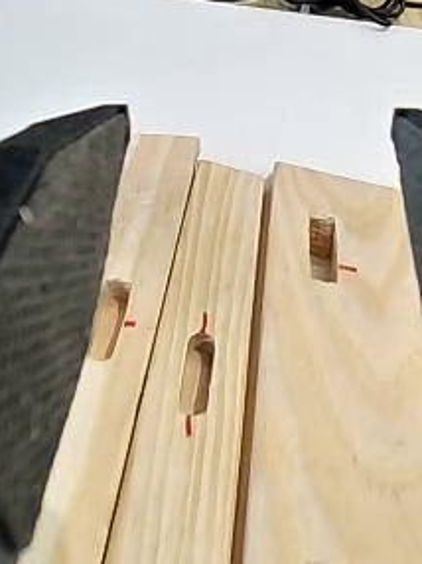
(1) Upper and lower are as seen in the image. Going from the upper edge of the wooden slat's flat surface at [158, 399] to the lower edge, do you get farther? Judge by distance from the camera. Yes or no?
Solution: no
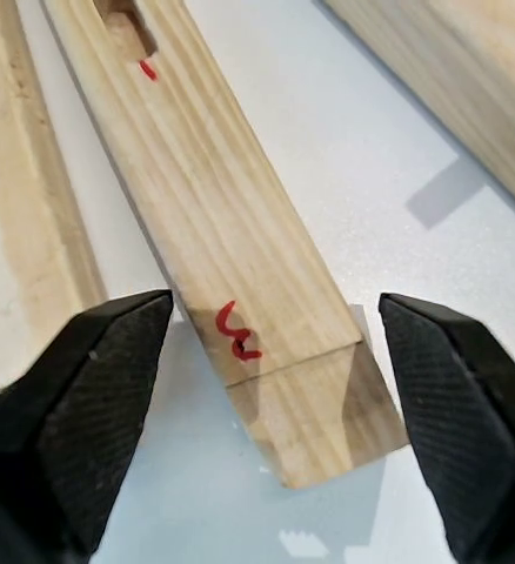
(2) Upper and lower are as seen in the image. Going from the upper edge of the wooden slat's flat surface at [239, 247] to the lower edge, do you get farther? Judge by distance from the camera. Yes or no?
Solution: no
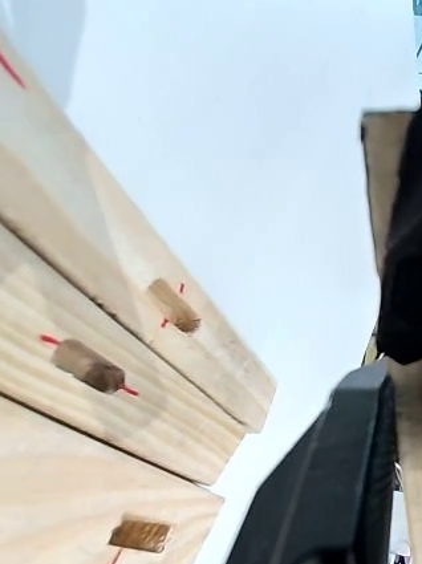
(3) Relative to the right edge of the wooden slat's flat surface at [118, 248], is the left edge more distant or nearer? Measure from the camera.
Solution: nearer
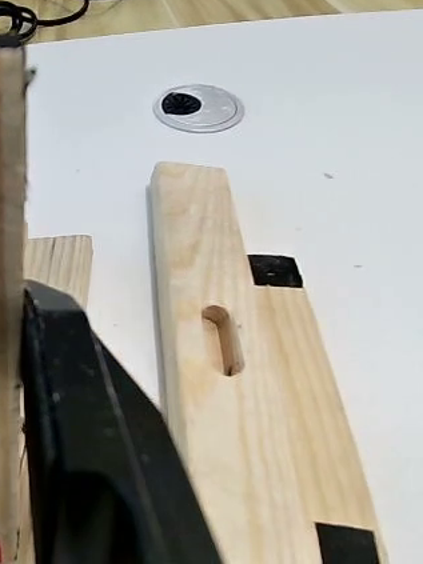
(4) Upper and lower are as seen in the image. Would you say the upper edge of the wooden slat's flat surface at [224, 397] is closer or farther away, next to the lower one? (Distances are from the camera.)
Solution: farther away
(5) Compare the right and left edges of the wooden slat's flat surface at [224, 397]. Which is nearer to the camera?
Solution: left
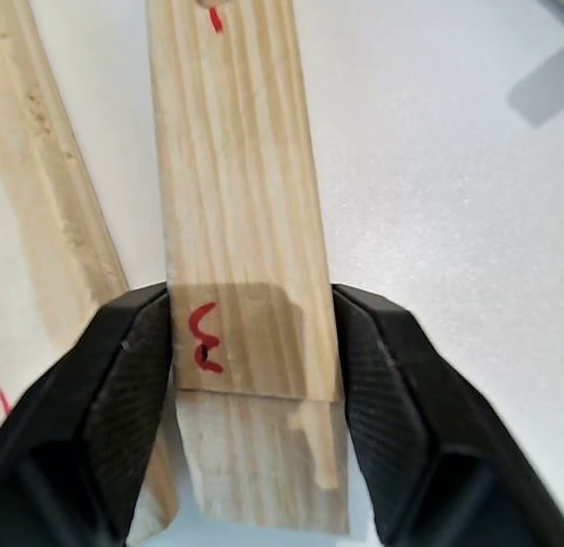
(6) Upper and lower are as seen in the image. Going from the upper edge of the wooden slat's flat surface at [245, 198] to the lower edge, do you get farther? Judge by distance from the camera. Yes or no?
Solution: no
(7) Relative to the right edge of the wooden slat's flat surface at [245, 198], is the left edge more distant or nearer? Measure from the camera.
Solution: more distant
